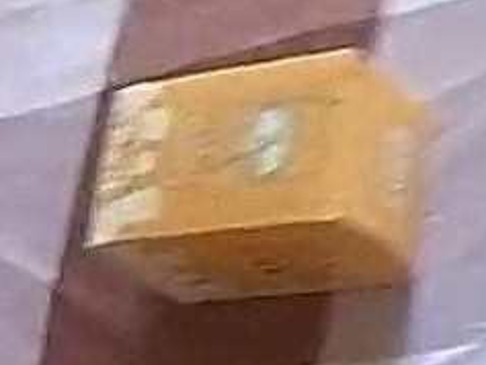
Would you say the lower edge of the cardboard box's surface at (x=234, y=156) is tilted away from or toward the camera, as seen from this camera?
toward the camera
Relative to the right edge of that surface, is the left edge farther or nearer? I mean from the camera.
farther
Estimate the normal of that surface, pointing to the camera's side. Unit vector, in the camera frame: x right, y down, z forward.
(-0.55, -0.36, -0.75)
